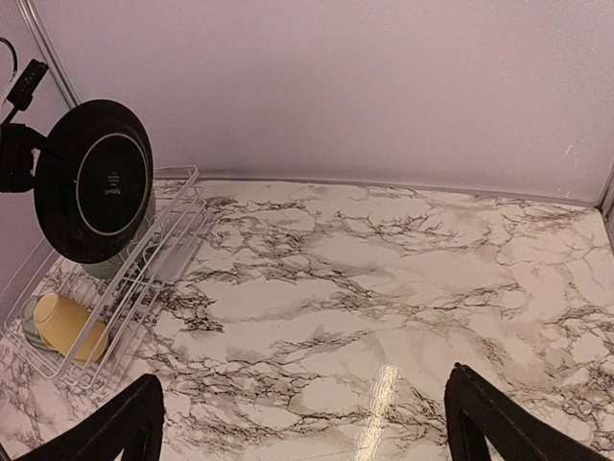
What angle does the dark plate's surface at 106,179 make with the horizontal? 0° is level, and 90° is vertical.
88°
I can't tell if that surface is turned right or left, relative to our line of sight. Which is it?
Right
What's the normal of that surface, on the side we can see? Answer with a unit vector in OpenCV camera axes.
[0.88, 0.14, -0.45]
